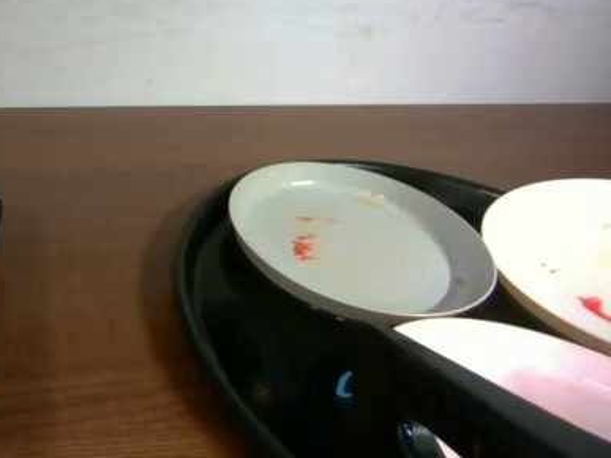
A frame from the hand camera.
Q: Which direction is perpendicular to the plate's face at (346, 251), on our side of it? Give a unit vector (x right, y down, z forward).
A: x=0.26, y=-0.78, z=-0.57
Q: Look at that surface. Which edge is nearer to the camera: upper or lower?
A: lower
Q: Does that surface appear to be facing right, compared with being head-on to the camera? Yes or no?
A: yes
